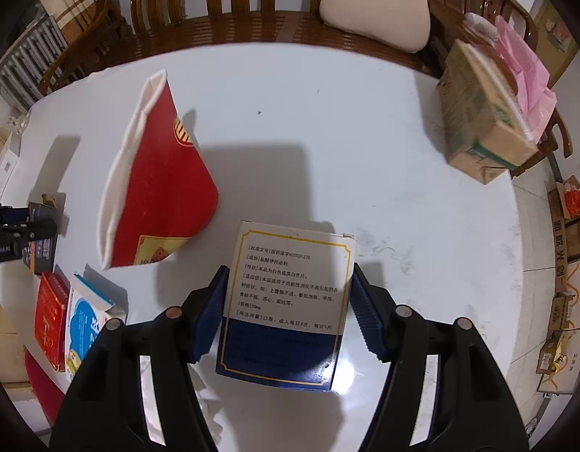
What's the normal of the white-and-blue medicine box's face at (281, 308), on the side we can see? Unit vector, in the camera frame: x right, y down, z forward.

[0.03, -0.26, -0.97]

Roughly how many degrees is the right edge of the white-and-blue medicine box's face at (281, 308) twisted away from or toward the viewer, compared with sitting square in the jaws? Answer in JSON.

{"direction": "away", "degrees": 1}

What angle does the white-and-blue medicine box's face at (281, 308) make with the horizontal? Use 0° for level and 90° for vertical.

1°.

